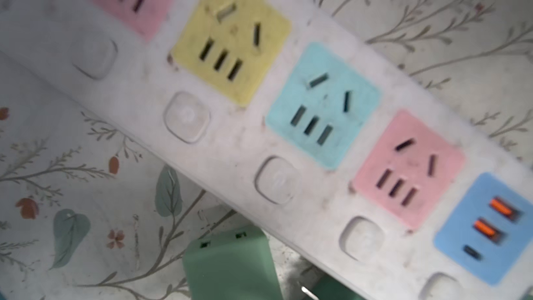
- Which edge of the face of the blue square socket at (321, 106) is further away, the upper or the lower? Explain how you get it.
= Normal (right, down, forward): x=0.21, y=-0.07, z=-0.98
Result: upper
